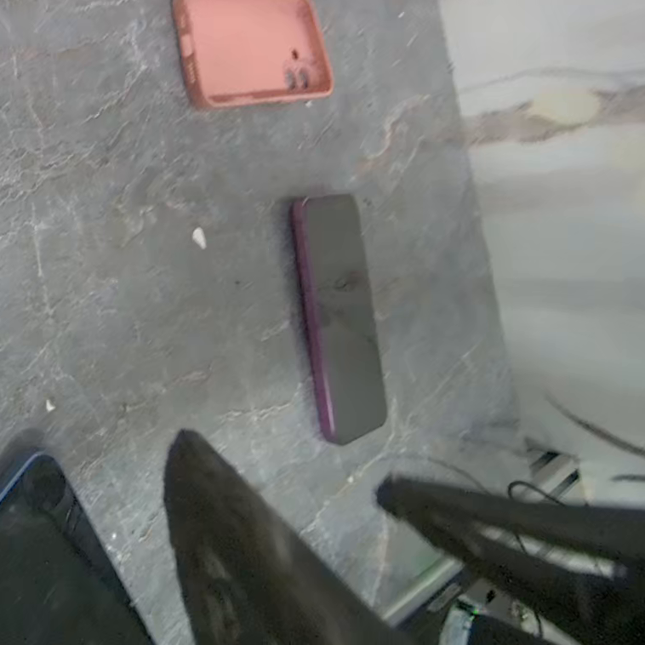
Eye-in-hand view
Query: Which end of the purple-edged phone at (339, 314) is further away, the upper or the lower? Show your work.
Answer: Ends: upper (320, 194); lower (360, 447)
Axis, lower to upper (right, down, forward): (-0.06, -0.98, -0.20)
Result: Lower.
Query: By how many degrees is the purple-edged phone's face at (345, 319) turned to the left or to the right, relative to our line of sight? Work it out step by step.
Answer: Normal (right, down, forward): (0.89, 0.04, -0.46)
Result: 64 deg right.
